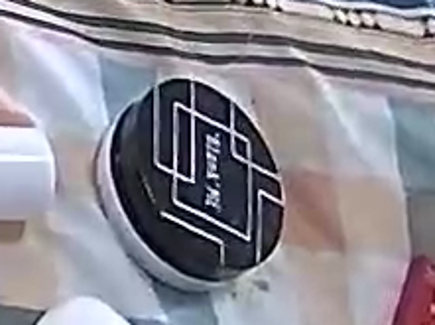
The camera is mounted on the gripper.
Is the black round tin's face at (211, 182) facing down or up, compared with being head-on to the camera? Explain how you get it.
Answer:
Normal (right, down, forward): x=0.56, y=-0.43, z=-0.70
Result: up
